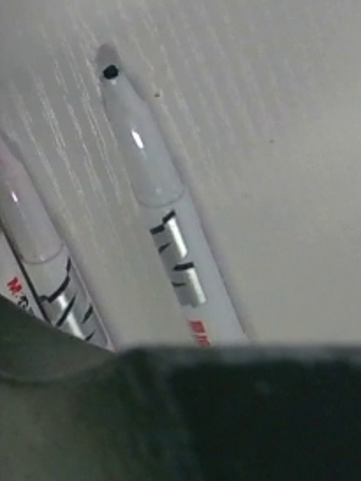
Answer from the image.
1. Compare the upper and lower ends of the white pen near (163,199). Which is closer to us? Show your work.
Ends: upper (108,65); lower (222,347)
Axis, lower to upper (right, down, forward): (-0.26, -0.79, -0.56)
Result: Upper.
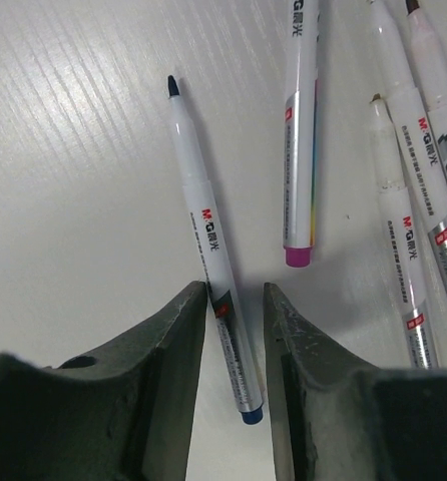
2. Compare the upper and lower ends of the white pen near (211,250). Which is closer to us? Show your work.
Ends: upper (169,76); lower (254,423)
Axis, lower to upper (right, down, forward): (-0.22, -0.95, -0.21)
Result: Upper.
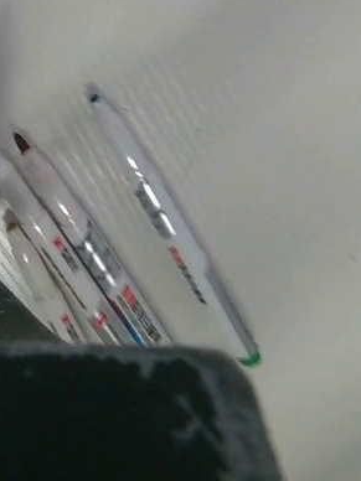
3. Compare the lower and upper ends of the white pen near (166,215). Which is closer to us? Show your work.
Ends: upper (88,85); lower (254,364)
Axis, lower to upper (right, down, forward): (-0.39, -0.72, -0.57)
Result: Upper.
